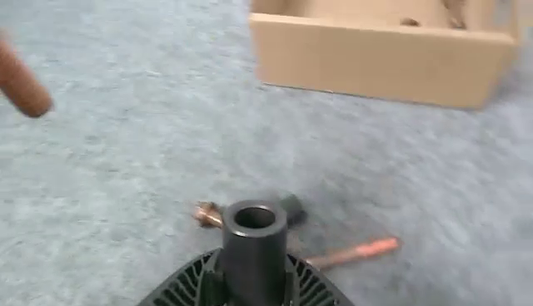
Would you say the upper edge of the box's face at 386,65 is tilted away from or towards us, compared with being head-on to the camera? Towards.
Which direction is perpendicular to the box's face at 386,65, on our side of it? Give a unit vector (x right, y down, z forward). [-0.29, 0.81, -0.51]
